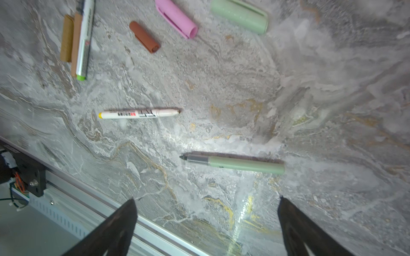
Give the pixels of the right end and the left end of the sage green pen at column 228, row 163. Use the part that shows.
column 284, row 170 and column 179, row 156
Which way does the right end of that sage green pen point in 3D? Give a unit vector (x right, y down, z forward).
[0.96, 0.06, -0.27]
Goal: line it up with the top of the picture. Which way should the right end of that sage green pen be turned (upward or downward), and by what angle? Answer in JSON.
{"turn": "up", "degrees": 8}
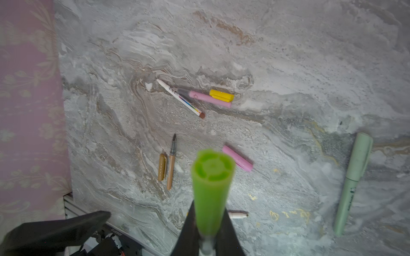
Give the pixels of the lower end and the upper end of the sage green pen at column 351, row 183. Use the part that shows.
column 335, row 235 and column 366, row 133
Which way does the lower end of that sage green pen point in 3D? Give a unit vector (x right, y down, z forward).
[-0.09, 0.97, 0.22]
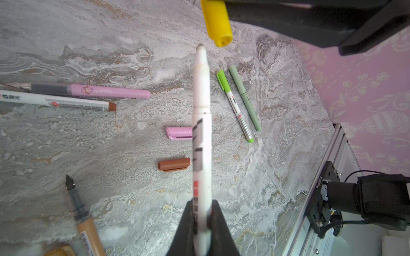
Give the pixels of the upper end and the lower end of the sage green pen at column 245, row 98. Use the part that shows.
column 230, row 65 and column 260, row 131
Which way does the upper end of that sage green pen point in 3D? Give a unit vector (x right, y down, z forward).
[-0.45, -0.89, -0.08]
